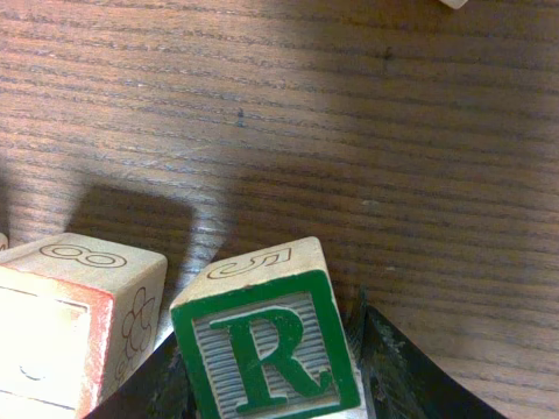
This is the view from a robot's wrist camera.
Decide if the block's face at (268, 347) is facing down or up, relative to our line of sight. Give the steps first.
Normal (right, down, forward): x=-0.01, y=0.12, z=-0.99
Result: Down.
